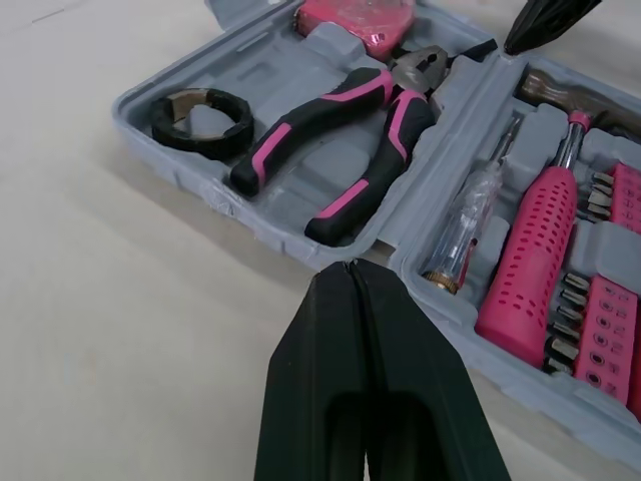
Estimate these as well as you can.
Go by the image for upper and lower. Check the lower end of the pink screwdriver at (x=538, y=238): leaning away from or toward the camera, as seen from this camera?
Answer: toward
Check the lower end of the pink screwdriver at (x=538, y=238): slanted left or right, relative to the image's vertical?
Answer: left
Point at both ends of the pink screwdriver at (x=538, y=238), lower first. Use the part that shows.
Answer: (x=499, y=353) and (x=580, y=112)
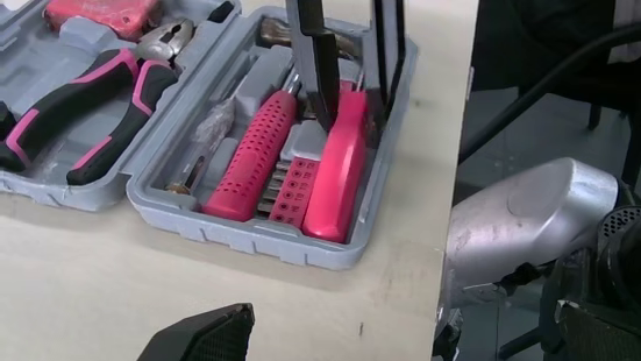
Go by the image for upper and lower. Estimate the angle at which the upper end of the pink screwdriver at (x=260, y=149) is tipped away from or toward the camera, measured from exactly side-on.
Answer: 47° away
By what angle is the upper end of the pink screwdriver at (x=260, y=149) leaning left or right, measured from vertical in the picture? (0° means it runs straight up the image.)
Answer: 27° right
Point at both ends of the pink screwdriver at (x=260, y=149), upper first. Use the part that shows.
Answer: (x=300, y=73) and (x=222, y=222)
